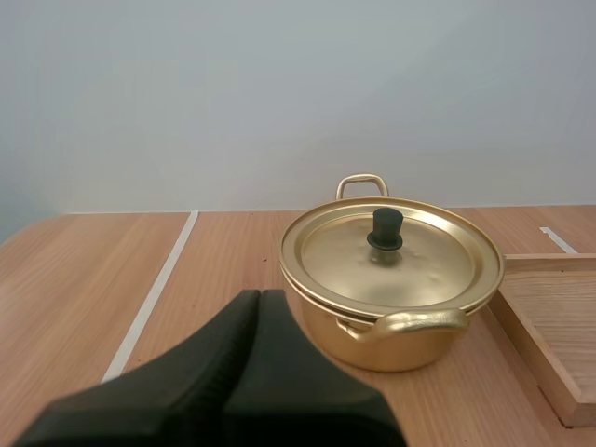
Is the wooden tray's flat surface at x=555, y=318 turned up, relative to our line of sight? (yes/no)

yes

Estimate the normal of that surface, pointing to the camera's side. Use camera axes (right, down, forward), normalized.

x=-0.03, y=-0.87, z=-0.49

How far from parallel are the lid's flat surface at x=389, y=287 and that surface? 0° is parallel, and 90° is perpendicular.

2 degrees

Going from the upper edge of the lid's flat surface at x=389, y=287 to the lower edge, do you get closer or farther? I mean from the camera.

closer

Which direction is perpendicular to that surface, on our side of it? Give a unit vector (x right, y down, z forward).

x=-0.04, y=-0.89, z=-0.46

